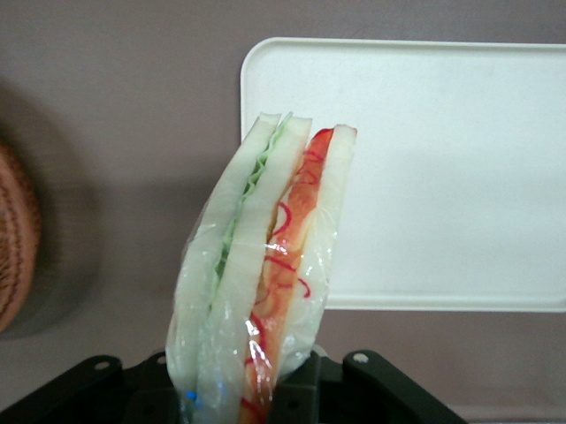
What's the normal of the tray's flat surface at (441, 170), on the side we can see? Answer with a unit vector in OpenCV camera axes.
[-0.01, 0.26, -0.97]

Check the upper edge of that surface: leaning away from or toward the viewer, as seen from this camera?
toward

